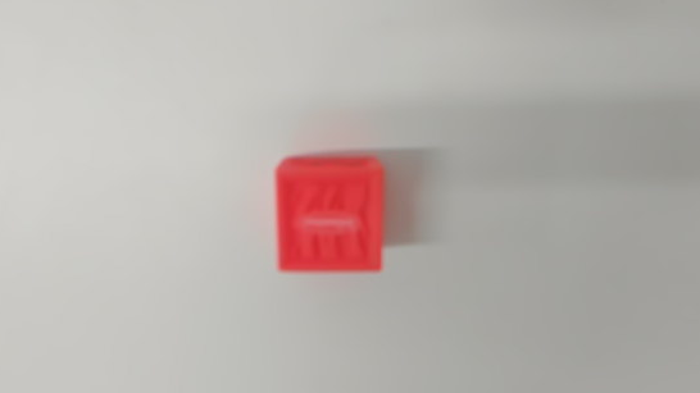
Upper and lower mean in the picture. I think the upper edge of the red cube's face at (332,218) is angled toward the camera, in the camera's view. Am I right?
Yes.
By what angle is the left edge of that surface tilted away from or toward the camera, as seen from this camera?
1 deg toward the camera.
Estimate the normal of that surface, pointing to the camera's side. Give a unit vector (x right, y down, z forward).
(0.04, 0.12, -0.99)
